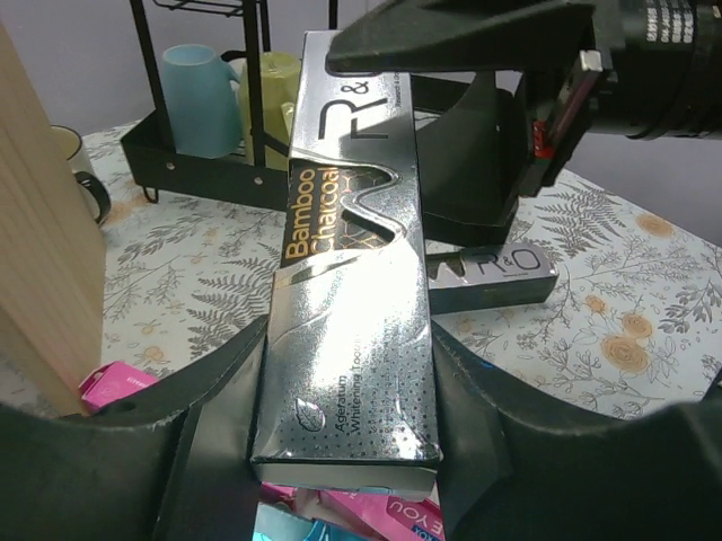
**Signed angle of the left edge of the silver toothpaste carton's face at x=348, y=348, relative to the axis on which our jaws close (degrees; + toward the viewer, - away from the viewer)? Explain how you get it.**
Normal (right, down, forward): (-0.03, -0.58, -0.81)
Line between the fingertips: (1.00, 0.00, 0.02)
Result: -3

